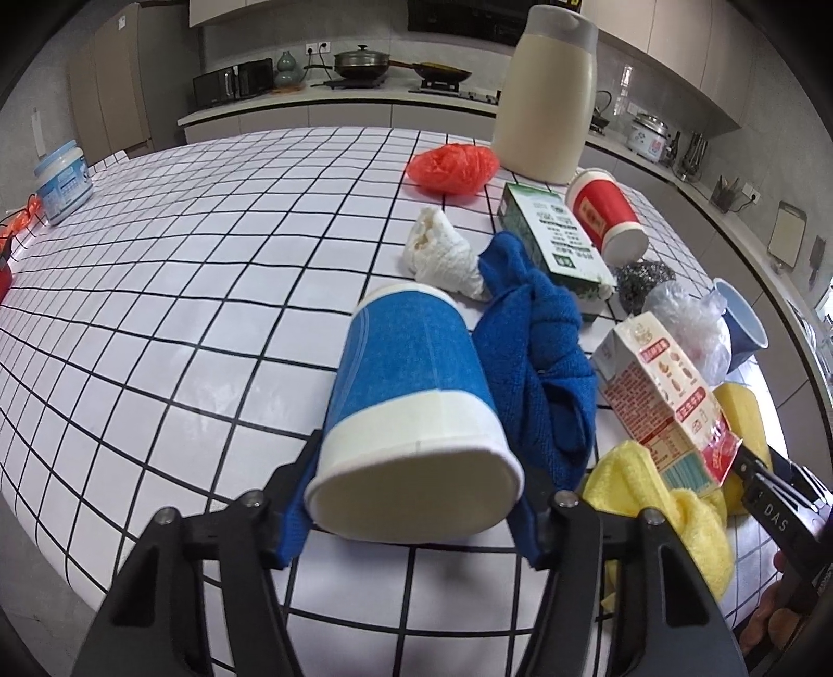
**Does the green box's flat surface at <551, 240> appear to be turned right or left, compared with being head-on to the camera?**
right

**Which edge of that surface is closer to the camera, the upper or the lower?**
the lower edge

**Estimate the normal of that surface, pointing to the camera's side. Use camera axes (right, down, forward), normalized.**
x=0.09, y=-0.61, z=-0.79

